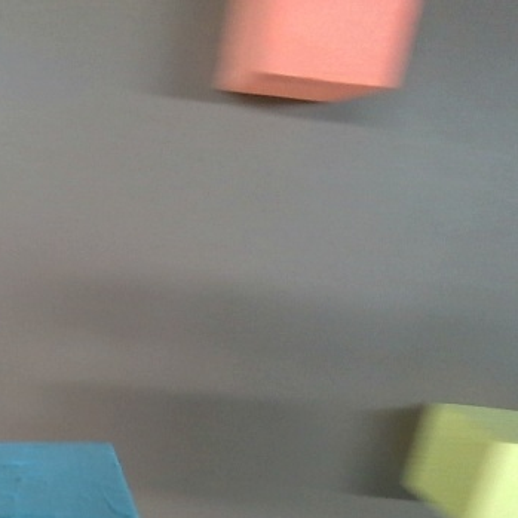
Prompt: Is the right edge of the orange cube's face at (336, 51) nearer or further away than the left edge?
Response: Further away

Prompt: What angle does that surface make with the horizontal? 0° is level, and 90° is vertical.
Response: 6°

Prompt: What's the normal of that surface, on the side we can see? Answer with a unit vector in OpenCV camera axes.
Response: x=0.36, y=0.24, z=-0.90

